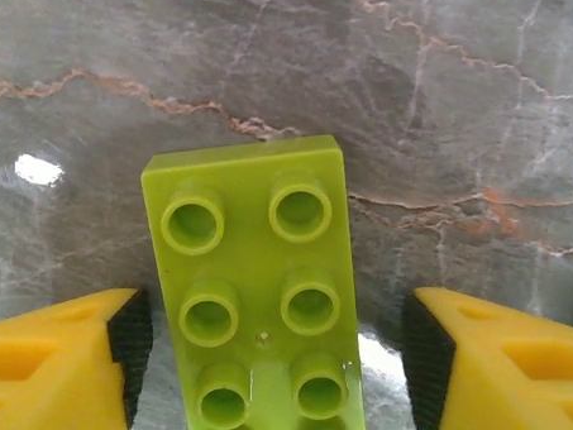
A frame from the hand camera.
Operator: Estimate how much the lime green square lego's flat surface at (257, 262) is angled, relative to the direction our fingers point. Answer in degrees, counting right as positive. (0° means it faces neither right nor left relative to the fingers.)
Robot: 3
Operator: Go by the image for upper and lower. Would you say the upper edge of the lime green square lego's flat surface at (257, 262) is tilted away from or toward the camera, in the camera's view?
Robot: Toward the camera.
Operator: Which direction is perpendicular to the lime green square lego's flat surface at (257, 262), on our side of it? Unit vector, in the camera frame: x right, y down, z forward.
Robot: (0.06, 0.37, -0.93)
